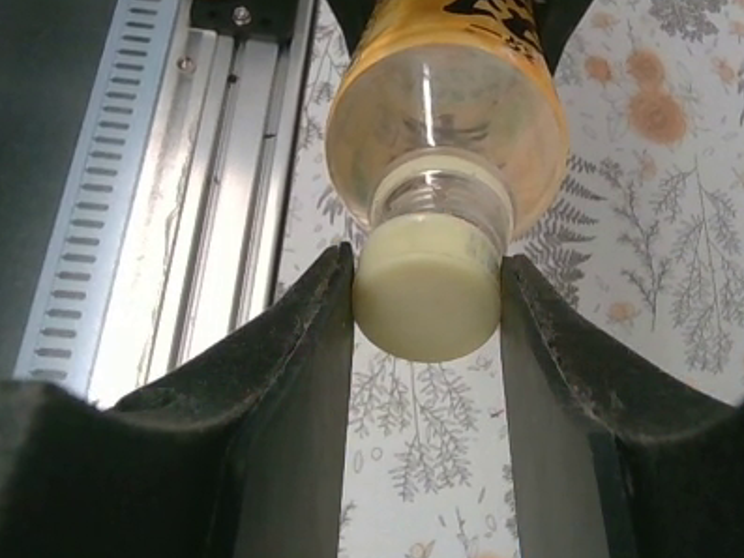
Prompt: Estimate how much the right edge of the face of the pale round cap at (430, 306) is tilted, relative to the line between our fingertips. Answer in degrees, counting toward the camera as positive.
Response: 1

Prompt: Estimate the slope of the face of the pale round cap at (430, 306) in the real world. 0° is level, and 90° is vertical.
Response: 55°.

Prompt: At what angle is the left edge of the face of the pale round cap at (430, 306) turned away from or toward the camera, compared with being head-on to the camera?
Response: Away by 3°.

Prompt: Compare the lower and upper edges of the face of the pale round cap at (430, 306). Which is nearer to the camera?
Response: Upper.

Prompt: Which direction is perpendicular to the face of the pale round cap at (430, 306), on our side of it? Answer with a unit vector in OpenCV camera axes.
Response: (-0.10, 0.62, -0.78)

